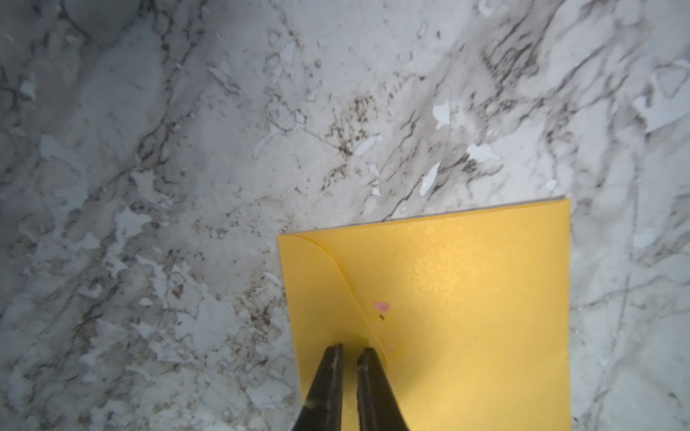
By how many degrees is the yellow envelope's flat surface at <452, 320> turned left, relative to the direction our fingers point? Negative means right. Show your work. Normal (right, down, forward): [-0.02, 0.14, -0.99]
Fingers: [0.01, -0.44, 0.90]
Result: 0
